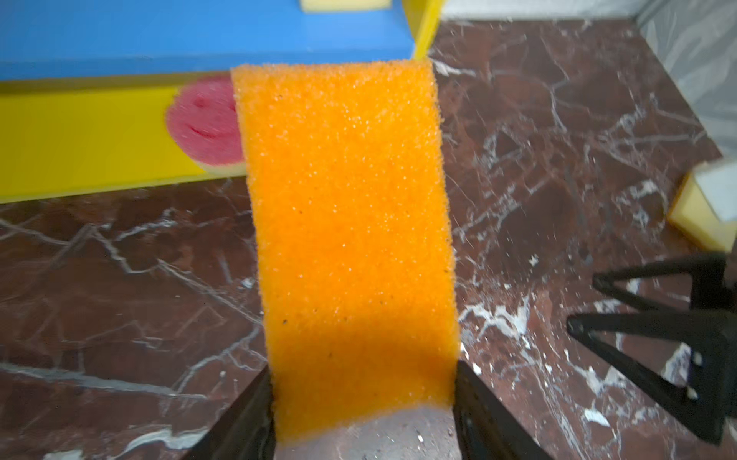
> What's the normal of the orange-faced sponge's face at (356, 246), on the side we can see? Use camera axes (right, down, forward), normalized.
[0.12, -0.04, -0.99]
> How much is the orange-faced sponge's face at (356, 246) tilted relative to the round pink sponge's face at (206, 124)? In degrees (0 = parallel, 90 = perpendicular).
16 degrees.
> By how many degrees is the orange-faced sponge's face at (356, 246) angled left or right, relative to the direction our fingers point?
7 degrees right.
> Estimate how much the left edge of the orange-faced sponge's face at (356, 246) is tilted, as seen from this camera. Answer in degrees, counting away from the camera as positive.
-4
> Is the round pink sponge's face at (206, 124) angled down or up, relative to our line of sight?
Up.
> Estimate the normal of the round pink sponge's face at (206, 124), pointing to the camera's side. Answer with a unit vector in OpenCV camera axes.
[0.15, -0.32, -0.94]
